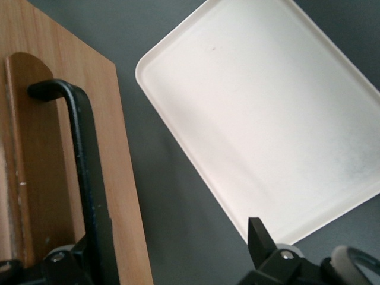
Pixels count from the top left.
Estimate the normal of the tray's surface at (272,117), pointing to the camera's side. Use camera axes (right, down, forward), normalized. (-0.27, -0.03, -0.96)
